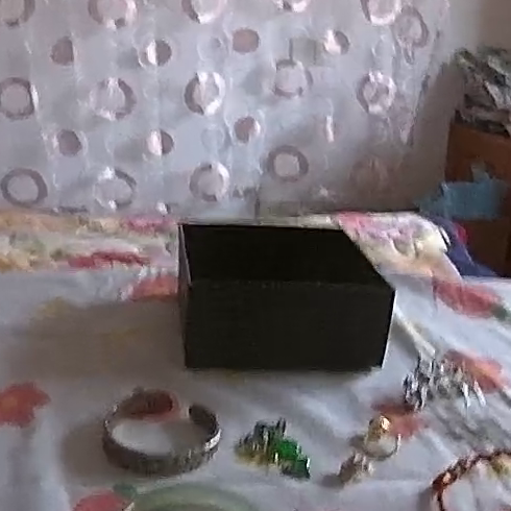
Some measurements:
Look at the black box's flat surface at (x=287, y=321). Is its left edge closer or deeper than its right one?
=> Closer
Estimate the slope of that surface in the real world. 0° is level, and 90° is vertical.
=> 88°
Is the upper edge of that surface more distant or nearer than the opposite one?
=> Nearer
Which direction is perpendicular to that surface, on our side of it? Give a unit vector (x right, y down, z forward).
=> x=0.13, y=0.32, z=-0.94
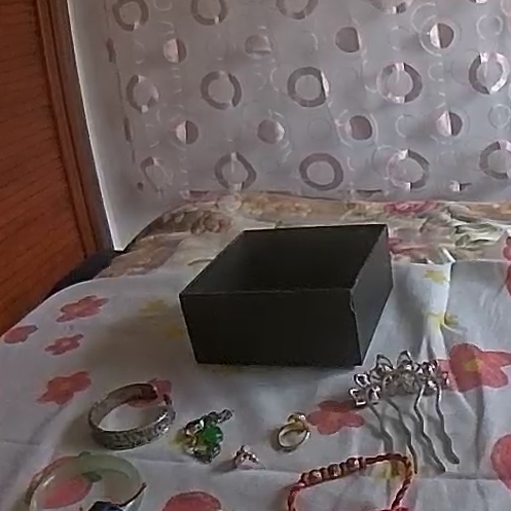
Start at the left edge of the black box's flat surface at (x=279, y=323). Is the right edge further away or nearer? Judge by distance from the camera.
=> Nearer
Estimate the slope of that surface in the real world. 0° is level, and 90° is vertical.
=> 89°
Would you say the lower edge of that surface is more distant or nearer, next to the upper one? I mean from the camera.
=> More distant
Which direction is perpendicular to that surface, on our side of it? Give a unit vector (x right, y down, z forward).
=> x=-0.36, y=0.38, z=-0.85
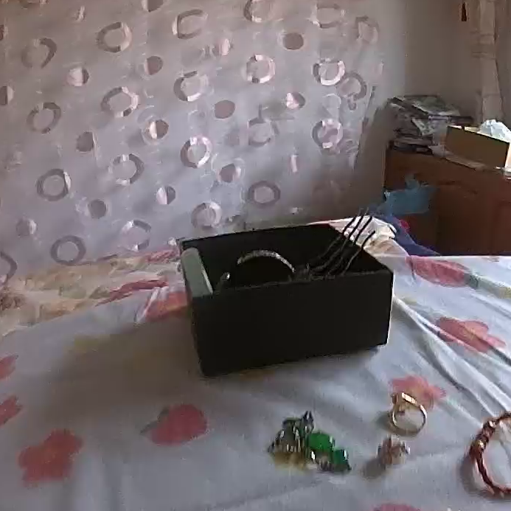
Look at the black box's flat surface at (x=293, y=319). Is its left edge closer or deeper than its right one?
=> Closer
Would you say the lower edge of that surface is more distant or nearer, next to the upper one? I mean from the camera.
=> More distant
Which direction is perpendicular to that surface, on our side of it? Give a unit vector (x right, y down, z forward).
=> x=0.20, y=0.29, z=-0.93
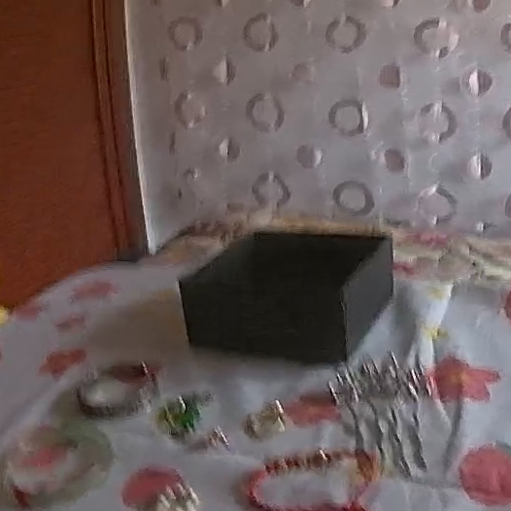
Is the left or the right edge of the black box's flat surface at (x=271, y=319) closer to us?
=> Right
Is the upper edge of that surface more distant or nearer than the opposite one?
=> Nearer
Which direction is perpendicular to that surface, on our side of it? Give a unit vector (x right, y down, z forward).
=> x=-0.44, y=0.31, z=-0.84
